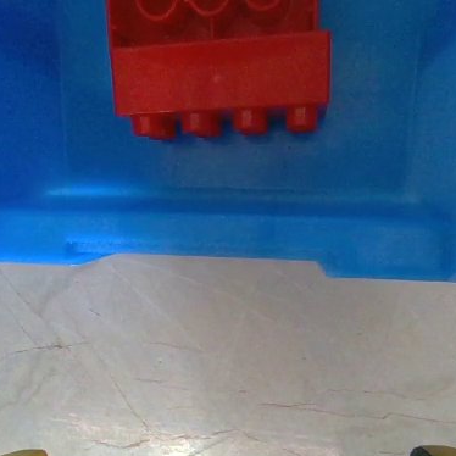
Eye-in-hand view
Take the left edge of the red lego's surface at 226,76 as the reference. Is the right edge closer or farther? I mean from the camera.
closer

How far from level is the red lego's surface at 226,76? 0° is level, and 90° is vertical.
3°

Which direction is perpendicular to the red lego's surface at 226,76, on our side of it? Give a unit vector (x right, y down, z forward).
(-0.15, 0.16, -0.98)

